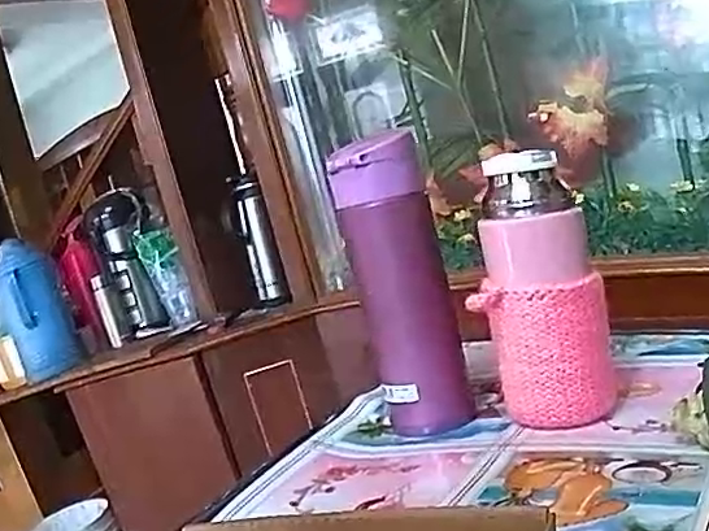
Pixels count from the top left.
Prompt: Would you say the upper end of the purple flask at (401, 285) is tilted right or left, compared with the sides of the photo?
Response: Left.

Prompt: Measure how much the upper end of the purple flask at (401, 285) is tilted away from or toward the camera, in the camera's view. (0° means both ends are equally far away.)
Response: Toward by 7 degrees.

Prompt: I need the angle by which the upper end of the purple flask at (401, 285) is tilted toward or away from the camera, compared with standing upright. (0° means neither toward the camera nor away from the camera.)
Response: 0 degrees.

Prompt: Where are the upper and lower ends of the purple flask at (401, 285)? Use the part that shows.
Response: (361, 137) and (439, 434)

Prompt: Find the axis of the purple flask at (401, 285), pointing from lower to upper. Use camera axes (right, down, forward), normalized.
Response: (-0.26, -0.96, -0.08)

